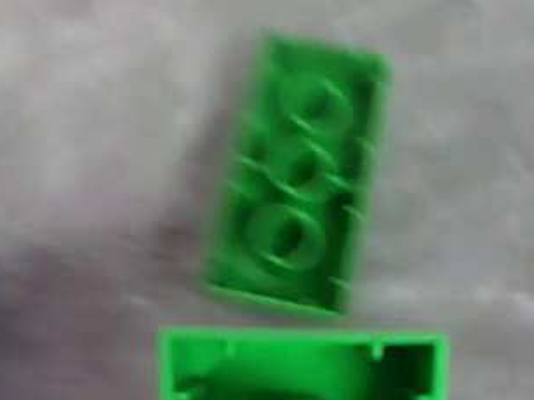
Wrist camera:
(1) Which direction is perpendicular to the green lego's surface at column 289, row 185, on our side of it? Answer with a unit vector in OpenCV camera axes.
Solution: (-0.05, -0.24, -0.97)
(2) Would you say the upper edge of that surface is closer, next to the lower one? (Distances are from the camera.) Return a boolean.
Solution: False
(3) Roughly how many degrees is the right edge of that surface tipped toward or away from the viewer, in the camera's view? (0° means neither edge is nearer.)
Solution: 1 deg toward the viewer
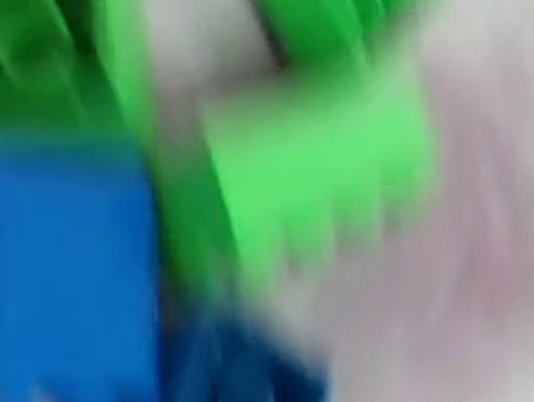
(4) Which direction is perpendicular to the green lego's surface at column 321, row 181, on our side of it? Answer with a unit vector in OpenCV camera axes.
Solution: (0.66, -0.18, -0.73)
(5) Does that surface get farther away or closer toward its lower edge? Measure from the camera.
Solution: Closer
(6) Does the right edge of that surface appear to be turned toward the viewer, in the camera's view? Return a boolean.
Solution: False
